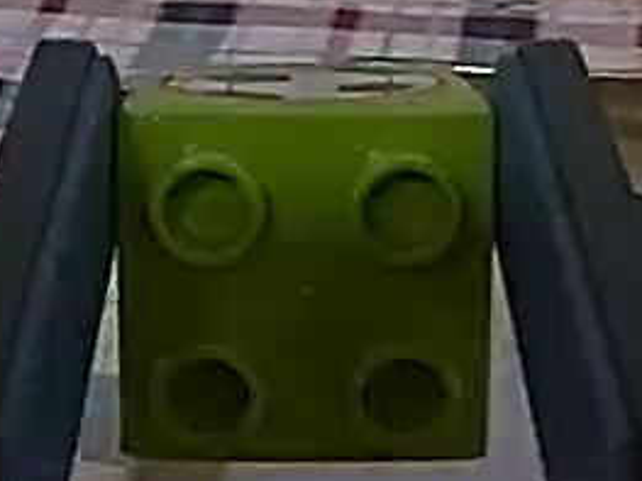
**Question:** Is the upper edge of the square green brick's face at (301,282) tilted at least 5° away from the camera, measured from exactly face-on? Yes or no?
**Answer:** No.

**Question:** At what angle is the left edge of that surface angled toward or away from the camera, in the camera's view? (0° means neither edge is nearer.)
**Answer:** 1° away from the camera.

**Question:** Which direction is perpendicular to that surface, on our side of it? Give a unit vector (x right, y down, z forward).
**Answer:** x=0.00, y=0.35, z=-0.94

